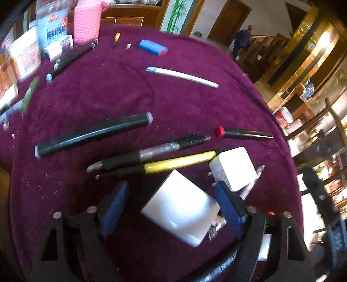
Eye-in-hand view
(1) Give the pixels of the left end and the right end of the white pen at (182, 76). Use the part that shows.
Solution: (146, 68) and (218, 87)
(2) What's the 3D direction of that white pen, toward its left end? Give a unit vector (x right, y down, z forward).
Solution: (-0.96, -0.12, -0.27)
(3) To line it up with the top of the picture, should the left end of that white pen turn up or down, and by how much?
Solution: Turn it 14 degrees down
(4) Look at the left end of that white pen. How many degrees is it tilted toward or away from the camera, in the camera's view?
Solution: 15 degrees toward
